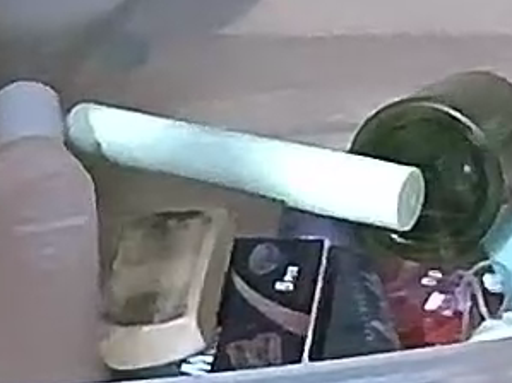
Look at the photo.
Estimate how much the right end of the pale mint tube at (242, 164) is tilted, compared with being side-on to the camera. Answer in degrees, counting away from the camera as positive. -31
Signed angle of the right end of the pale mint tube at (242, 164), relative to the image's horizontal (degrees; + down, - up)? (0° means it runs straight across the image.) 13
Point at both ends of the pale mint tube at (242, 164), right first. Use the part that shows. (421, 204) and (64, 123)
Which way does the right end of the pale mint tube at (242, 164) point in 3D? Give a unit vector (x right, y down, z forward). [0.85, 0.20, -0.48]
